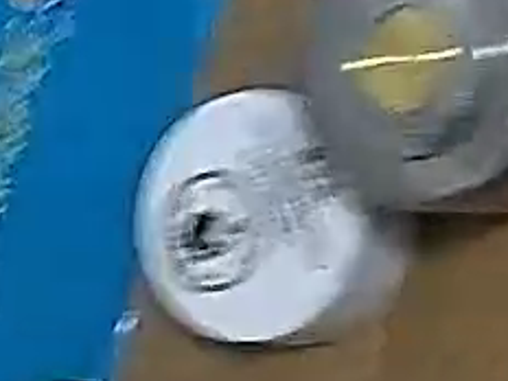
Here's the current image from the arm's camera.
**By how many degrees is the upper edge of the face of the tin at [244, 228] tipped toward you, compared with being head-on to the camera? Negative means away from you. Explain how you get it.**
Normal (right, down, forward): x=-0.50, y=-0.11, z=-0.86
Result: -5

